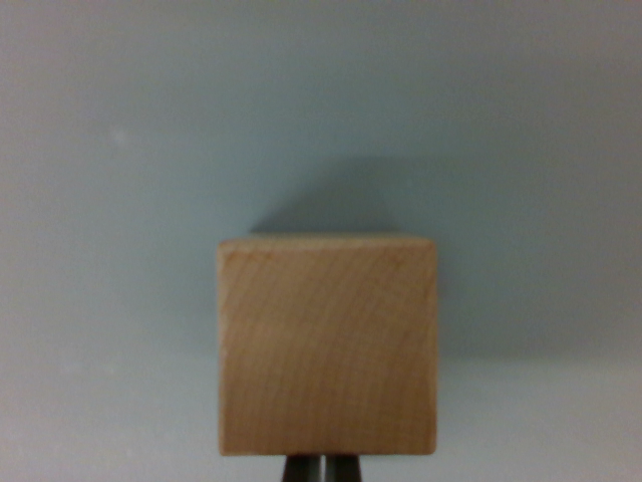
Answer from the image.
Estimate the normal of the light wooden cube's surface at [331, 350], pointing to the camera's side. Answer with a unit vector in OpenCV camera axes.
(-0.03, 0.06, -1.00)

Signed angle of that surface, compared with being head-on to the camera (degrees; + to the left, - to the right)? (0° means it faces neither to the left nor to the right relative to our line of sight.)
1

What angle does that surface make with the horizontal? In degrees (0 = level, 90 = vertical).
2°

